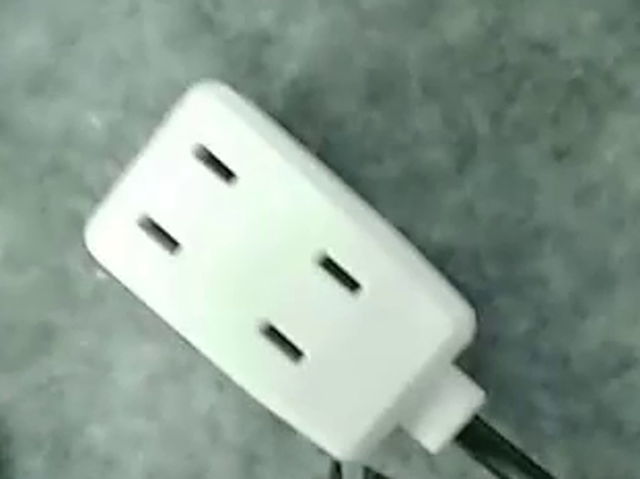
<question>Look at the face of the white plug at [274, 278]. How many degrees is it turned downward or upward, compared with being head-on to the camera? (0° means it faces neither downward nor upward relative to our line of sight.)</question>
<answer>8° downward</answer>
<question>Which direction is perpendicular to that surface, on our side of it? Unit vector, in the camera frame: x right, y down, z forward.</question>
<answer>[-0.20, 0.10, -0.98]</answer>
